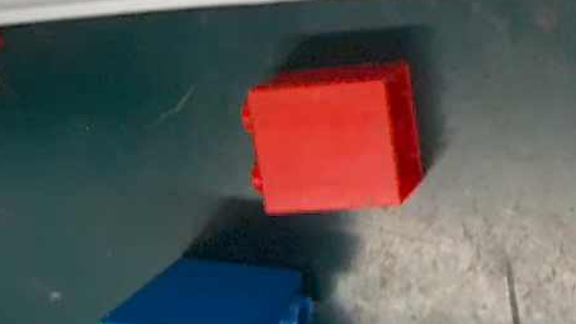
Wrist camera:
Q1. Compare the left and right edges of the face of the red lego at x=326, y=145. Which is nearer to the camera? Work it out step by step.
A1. Normal (right, down, forward): [-0.46, 0.34, -0.82]
Result: the right edge

